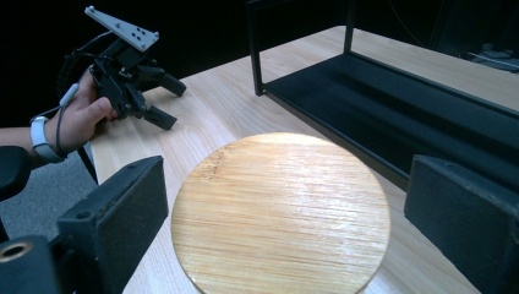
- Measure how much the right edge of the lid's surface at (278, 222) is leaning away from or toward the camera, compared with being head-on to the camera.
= Toward the camera by 3 deg.
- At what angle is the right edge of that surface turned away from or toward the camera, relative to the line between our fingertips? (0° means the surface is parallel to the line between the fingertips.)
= Toward the camera by 6 deg.
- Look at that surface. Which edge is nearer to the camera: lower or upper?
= The lower edge.
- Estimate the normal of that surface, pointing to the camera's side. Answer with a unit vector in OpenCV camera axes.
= x=-0.10, y=-0.75, z=-0.66
